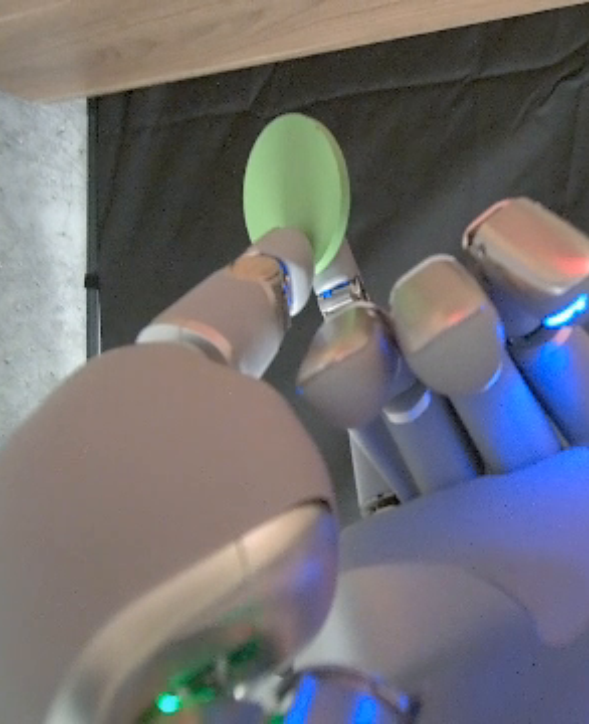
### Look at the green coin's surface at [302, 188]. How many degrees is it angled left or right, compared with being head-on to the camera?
39° left

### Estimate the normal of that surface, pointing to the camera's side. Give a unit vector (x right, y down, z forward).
(-0.63, 0.08, -0.77)

